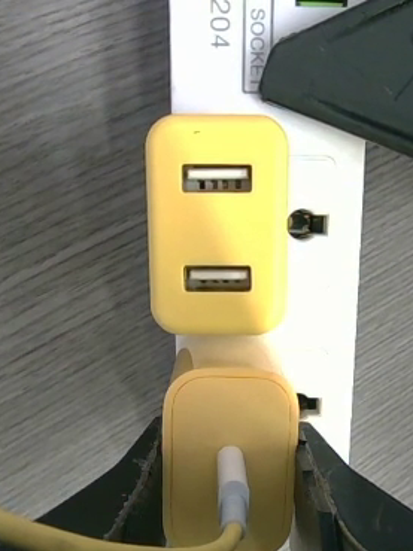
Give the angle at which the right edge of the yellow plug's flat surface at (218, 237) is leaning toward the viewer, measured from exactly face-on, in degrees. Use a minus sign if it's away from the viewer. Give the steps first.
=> Normal (right, down, forward): [-0.04, 0.13, -0.99]
Result: 1
